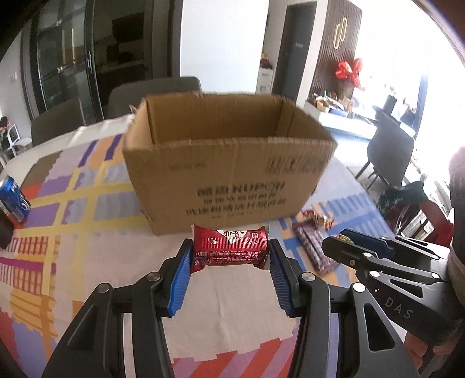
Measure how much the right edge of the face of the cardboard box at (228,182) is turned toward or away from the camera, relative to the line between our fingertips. 12 degrees away.
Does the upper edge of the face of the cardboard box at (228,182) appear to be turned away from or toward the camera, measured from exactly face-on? Toward.
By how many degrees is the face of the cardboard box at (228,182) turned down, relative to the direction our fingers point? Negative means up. 36
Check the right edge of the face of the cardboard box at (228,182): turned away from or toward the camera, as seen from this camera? Away.
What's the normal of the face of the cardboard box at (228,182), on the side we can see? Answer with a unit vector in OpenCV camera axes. [0.22, 0.74, -0.64]
